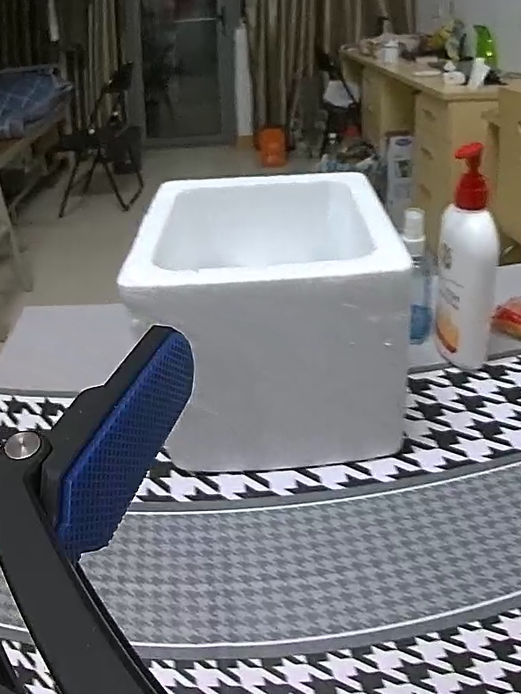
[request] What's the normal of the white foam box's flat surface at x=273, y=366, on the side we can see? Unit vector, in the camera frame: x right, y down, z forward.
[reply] x=0.01, y=0.59, z=-0.80
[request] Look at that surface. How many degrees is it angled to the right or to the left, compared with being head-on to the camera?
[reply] Right by 3°
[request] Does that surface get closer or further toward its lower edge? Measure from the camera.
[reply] Further
